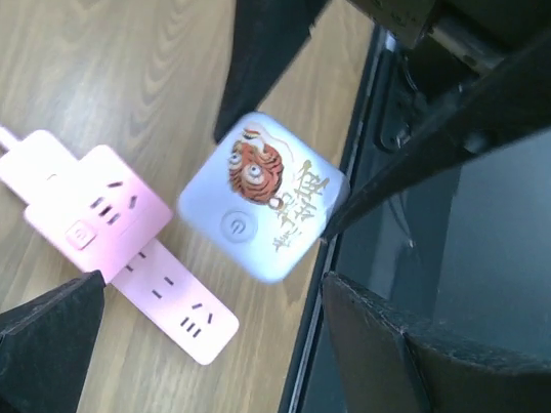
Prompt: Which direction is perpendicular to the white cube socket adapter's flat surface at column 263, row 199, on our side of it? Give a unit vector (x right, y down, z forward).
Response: [0.06, -0.10, -0.99]

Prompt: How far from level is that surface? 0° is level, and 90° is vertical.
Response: 24°.

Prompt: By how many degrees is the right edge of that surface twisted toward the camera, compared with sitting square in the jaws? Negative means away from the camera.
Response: 3

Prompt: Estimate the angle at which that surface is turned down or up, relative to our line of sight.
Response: Up by 7°.

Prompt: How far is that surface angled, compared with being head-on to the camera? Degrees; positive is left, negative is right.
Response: -2

